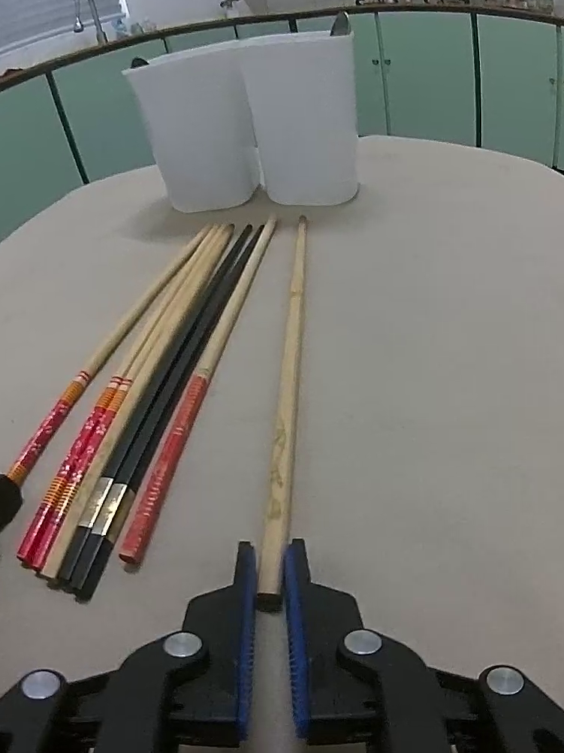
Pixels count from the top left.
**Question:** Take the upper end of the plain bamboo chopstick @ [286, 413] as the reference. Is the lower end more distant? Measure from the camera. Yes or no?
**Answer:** no

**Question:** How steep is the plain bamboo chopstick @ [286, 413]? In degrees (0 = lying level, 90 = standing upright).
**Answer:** 0 degrees

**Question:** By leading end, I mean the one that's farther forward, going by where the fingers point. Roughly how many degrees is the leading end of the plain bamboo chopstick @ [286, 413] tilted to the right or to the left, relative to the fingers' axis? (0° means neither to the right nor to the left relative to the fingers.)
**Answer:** 7 degrees to the right

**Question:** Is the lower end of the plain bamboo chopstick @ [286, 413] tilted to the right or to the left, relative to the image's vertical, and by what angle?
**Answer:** 5 degrees to the left

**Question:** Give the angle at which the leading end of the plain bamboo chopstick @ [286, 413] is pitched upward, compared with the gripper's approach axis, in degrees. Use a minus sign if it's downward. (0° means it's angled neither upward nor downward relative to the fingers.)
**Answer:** 36

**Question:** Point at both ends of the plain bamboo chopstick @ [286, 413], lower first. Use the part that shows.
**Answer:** [267, 609] and [303, 218]

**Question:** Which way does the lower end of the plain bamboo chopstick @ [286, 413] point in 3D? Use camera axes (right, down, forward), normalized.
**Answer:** (-0.07, 0.69, -0.72)

